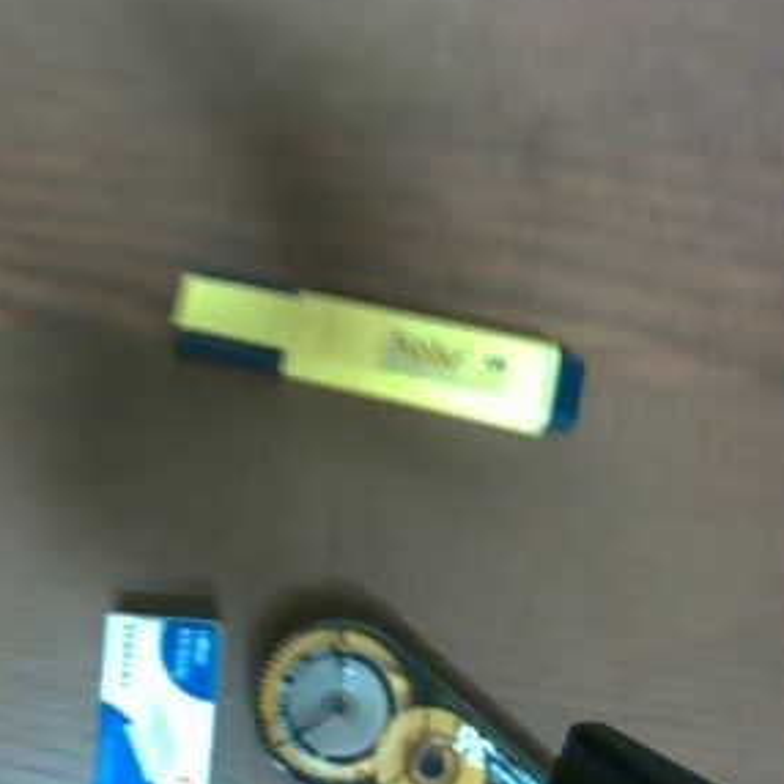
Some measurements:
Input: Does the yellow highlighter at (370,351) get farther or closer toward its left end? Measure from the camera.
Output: closer
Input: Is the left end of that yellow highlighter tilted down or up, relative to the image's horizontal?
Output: up
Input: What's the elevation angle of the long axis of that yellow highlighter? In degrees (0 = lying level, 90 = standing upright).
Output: 2 deg
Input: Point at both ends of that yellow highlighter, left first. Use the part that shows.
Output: (177,309) and (582,397)
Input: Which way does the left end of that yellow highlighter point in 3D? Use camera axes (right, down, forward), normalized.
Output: x=-0.96, y=-0.23, z=-0.17
